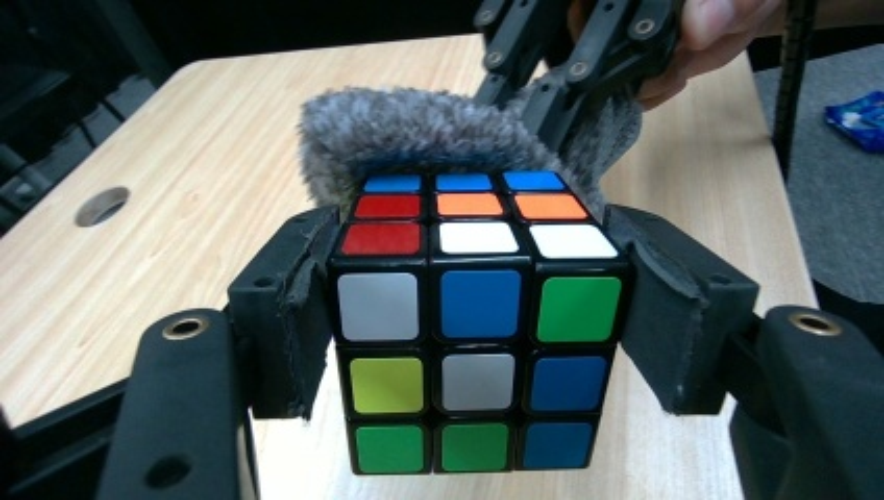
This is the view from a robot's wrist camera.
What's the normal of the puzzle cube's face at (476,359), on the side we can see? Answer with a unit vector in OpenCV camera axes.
x=0.03, y=0.35, z=-0.93
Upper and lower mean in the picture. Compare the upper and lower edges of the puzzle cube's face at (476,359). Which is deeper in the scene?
the lower edge
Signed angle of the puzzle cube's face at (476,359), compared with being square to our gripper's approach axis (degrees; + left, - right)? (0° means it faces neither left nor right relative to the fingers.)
-2
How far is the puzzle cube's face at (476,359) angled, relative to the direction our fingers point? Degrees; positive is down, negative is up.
2
